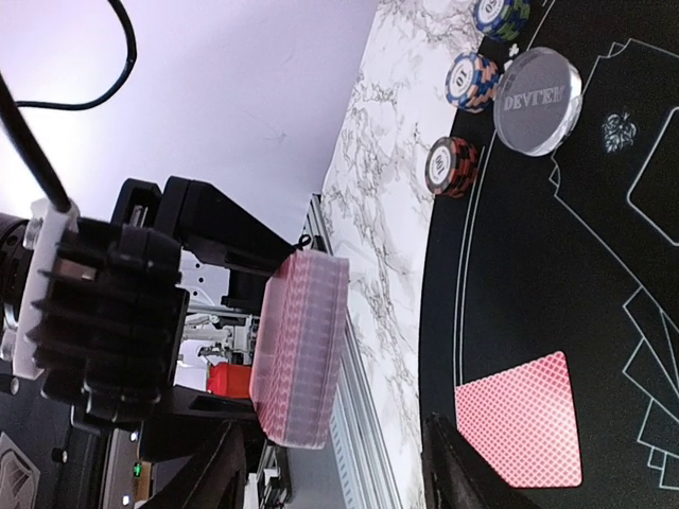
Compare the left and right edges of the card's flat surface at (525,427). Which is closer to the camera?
the right edge
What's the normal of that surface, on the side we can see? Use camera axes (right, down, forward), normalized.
[-0.95, -0.12, -0.30]
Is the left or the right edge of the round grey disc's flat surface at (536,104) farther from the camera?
the left edge
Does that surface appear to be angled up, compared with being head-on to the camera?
yes
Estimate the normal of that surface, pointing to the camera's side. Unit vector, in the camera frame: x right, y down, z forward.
[-0.94, -0.11, -0.31]
